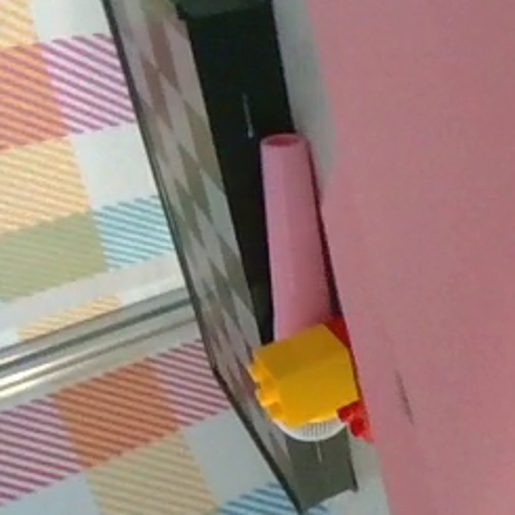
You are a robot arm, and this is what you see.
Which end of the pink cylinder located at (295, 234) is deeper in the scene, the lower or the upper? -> lower
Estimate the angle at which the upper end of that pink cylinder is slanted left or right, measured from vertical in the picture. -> 6° left
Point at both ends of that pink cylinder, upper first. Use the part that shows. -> (284, 133) and (305, 334)
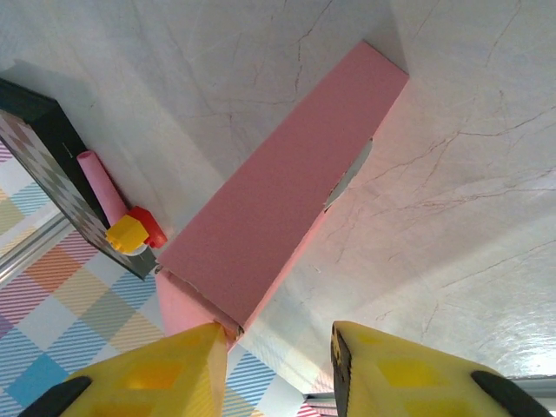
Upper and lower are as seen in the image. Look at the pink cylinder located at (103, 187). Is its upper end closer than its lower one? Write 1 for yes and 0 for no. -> 1
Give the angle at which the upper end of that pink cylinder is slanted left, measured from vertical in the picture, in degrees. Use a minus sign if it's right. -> 28
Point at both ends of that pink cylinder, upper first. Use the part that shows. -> (84, 151) and (121, 221)
